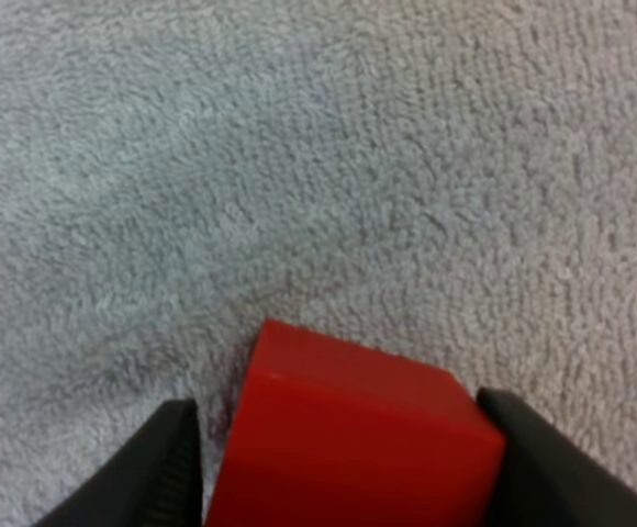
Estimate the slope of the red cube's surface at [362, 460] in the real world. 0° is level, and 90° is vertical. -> 9°.
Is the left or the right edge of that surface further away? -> The right edge.
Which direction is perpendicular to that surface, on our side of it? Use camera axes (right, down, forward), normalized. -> [0.12, 0.02, -0.99]
